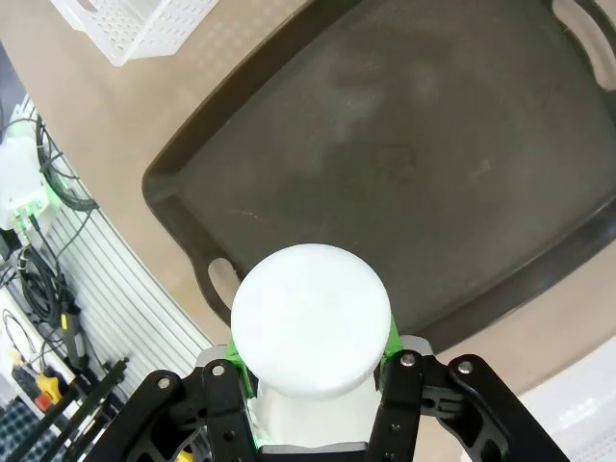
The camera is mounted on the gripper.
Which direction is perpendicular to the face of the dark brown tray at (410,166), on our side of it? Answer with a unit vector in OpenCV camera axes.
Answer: [-0.23, 0.36, -0.90]
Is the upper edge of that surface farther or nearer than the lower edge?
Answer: Nearer.
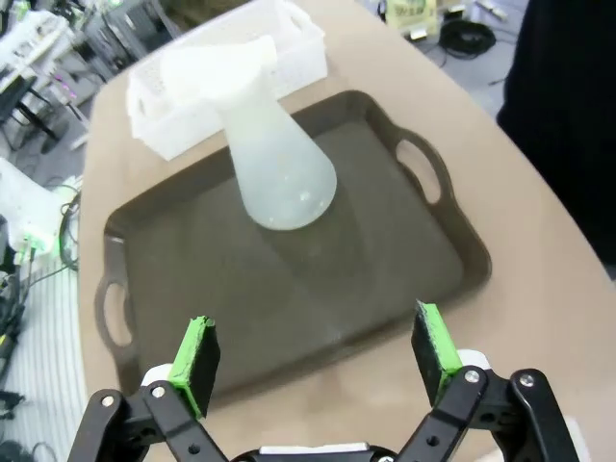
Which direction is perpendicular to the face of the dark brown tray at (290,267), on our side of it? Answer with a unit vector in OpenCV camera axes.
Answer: [-0.26, -0.43, -0.86]
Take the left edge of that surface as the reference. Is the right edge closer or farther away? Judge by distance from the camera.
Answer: Closer.
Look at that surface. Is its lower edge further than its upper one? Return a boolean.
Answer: False
